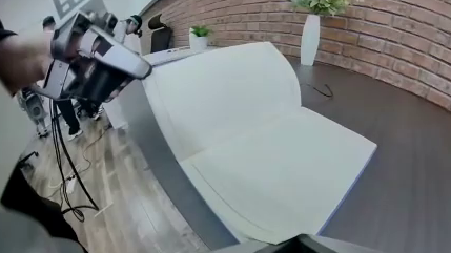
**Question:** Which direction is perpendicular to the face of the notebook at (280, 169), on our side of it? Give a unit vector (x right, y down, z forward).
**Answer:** x=-0.15, y=-0.84, z=-0.52

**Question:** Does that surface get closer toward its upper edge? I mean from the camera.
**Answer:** no

